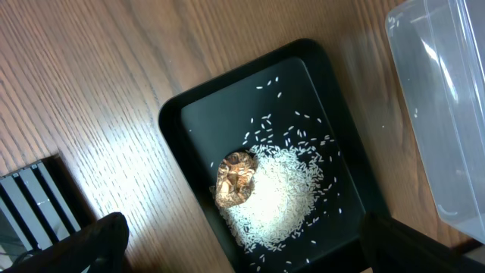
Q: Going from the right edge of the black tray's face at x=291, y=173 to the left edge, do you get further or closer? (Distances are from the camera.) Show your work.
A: Normal (right, down, forward): (0.10, 0.11, -0.99)
Result: Closer
